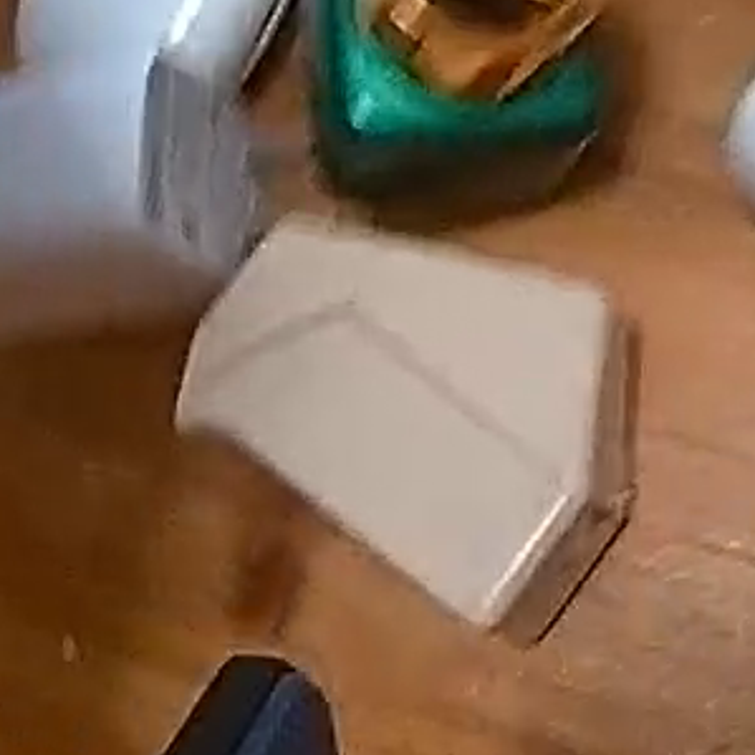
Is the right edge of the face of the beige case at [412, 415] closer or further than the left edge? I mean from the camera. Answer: closer
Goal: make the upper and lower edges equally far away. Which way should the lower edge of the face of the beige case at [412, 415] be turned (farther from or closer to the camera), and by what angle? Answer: turn it 12 degrees farther from the camera
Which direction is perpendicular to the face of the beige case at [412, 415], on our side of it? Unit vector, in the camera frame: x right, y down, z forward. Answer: [-0.31, -0.23, -0.92]
